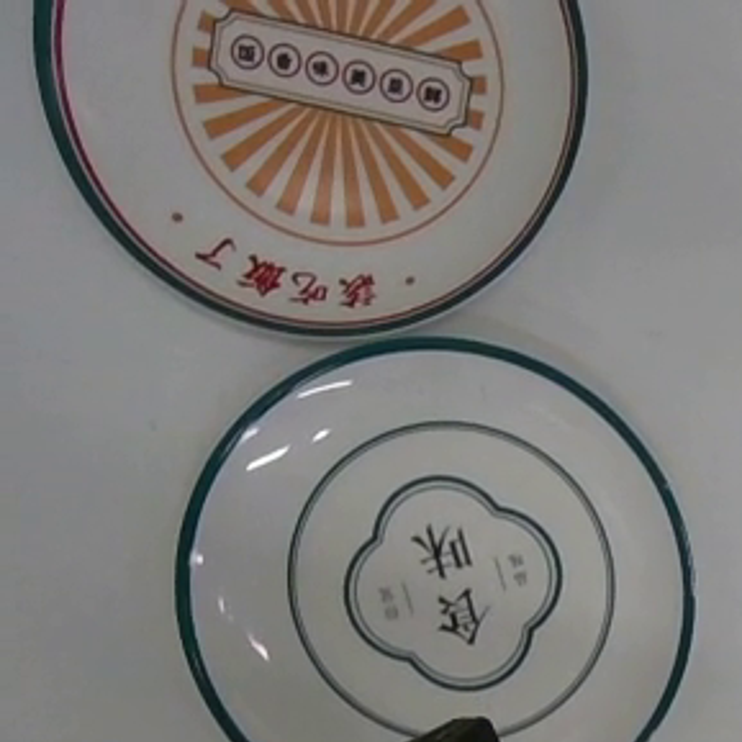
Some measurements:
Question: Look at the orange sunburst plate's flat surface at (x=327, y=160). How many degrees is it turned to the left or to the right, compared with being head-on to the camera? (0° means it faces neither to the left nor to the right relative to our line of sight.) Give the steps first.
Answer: Normal (right, down, forward): x=-0.32, y=-0.15, z=-0.93
Result: Left by 21°

